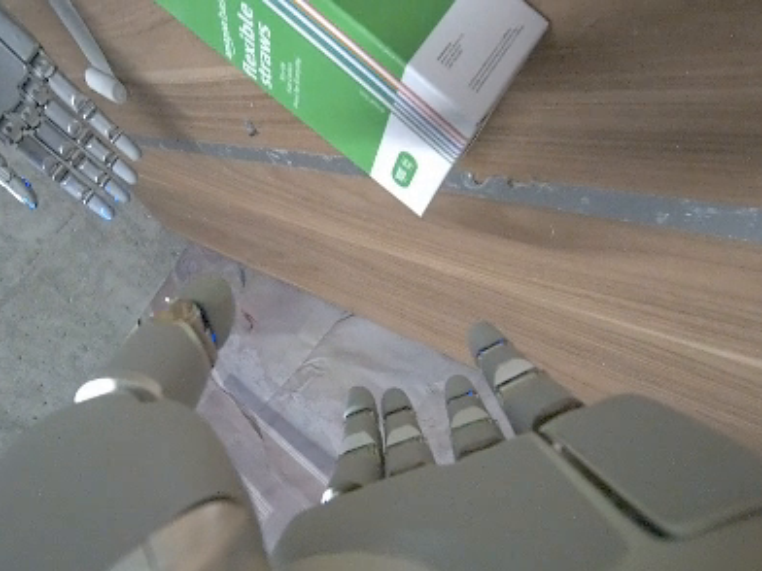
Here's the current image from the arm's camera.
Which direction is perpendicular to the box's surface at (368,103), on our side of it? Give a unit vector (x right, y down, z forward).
[-0.55, 0.74, -0.39]
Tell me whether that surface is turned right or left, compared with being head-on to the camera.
left
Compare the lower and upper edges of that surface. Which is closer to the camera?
the upper edge
